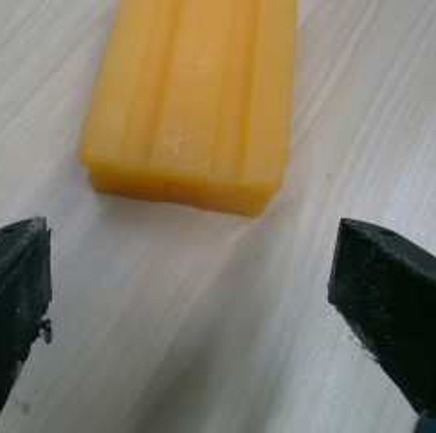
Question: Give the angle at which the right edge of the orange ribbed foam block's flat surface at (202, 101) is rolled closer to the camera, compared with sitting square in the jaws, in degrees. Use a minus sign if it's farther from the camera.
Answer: 1

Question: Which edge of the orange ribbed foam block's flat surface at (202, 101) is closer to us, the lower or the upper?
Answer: the lower edge

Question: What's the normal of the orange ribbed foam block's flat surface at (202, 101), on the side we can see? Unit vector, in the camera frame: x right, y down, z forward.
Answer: [0.14, -0.33, -0.93]

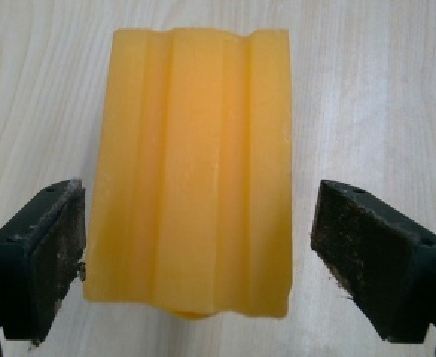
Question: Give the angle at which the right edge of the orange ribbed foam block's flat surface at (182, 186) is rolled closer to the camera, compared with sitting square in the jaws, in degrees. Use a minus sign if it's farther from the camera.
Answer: 5

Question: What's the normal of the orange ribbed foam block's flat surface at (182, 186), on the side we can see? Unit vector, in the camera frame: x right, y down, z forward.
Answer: [0.05, -0.21, -0.98]

